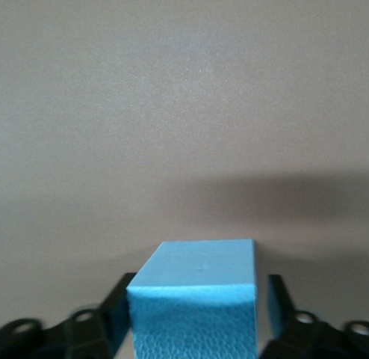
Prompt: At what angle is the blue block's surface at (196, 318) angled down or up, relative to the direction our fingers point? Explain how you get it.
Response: Normal (right, down, forward): [-0.21, 0.13, -0.97]
Fingers: [0.13, -0.11, 0.99]
Result: down by 1°

